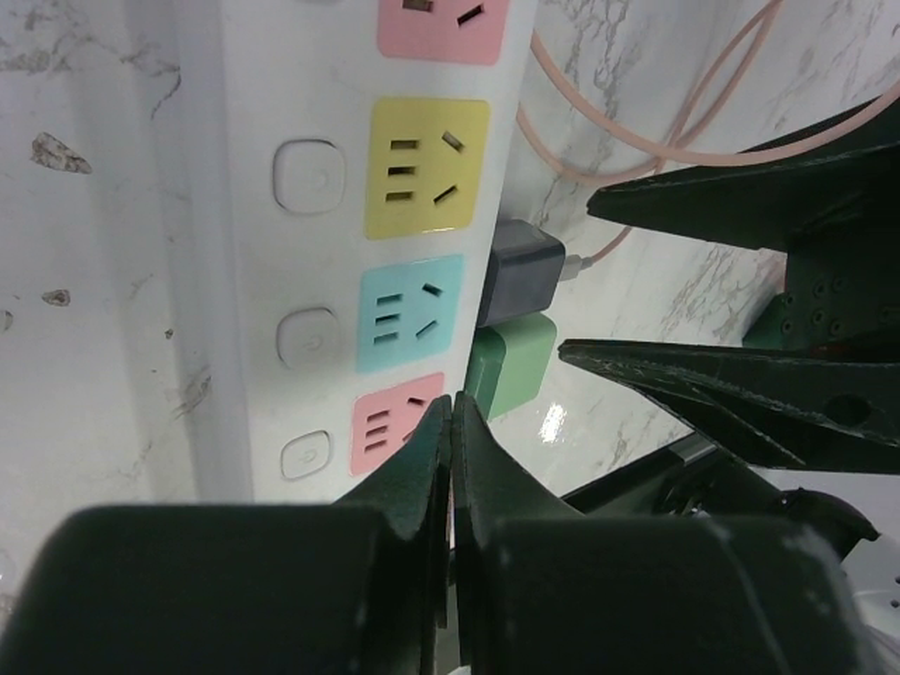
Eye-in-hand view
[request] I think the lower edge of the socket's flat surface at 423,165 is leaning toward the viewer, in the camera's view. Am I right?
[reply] Nope
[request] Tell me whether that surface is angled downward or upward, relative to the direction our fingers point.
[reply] Up
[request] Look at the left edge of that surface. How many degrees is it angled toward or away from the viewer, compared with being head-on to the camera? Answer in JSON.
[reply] {"direction": "toward", "degrees": 35}
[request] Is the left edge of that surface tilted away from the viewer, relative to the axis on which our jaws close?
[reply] Nope
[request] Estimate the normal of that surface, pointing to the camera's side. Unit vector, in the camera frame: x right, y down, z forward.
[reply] [0.58, 0.50, -0.64]
